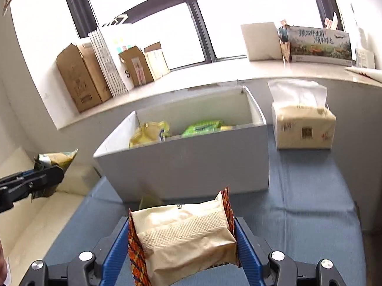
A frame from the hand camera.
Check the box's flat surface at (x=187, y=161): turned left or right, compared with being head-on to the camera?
left

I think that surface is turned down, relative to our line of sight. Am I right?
yes

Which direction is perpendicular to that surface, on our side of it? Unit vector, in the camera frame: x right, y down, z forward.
[-0.11, 0.52, -0.85]

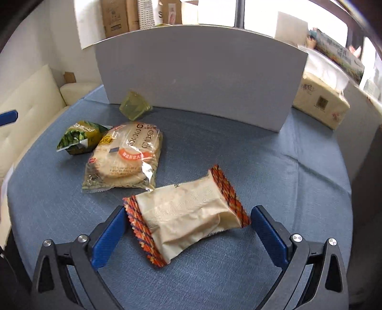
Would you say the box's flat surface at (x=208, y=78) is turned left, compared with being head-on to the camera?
yes

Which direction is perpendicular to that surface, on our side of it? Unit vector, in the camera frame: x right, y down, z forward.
[-0.28, 0.74, -0.61]

